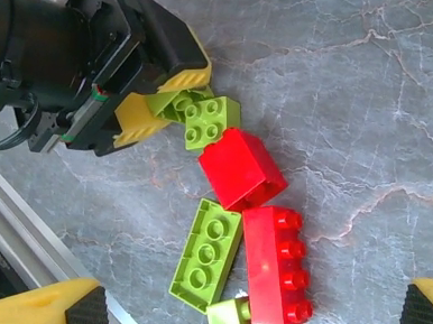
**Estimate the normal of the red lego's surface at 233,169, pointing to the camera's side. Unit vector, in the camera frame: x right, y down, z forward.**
x=-0.53, y=-0.17, z=-0.83

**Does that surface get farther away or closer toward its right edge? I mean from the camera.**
Closer

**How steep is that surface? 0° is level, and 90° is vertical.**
0 degrees

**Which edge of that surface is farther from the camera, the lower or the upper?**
The upper edge

